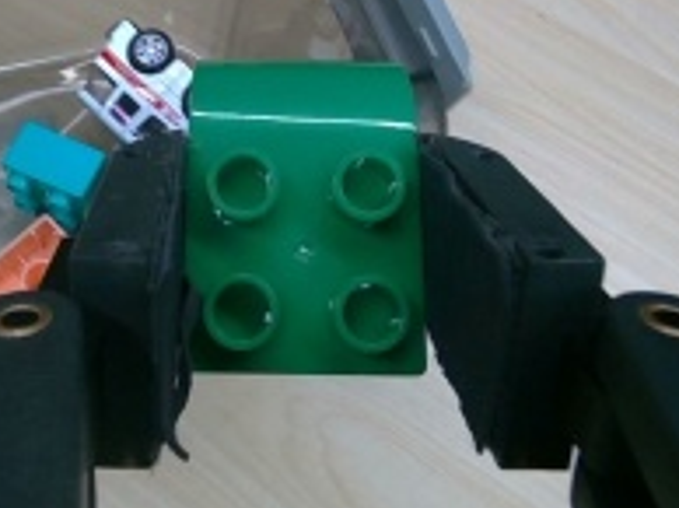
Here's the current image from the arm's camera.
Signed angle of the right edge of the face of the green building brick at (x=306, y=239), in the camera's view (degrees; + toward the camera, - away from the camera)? -3
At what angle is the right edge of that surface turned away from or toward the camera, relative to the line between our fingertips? toward the camera by 3 degrees
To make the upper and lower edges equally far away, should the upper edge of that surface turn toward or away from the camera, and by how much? turn it away from the camera by 7 degrees
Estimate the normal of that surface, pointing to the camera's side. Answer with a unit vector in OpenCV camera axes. [0.09, 0.14, -0.99]
